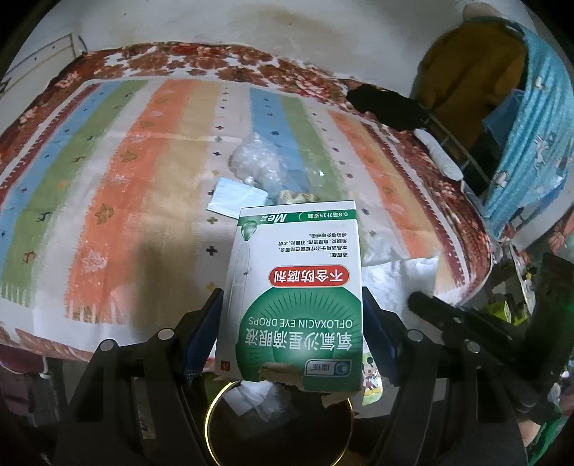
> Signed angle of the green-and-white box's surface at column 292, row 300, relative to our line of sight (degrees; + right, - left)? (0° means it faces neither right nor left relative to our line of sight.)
-13
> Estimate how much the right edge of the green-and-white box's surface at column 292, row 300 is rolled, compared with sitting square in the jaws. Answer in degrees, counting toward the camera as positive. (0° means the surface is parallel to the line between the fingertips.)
14
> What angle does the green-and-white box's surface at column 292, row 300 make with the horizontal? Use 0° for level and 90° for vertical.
33°
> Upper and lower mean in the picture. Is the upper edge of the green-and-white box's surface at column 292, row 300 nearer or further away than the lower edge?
further away
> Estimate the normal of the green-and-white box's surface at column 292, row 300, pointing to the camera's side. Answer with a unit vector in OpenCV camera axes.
(-0.24, -0.51, -0.82)
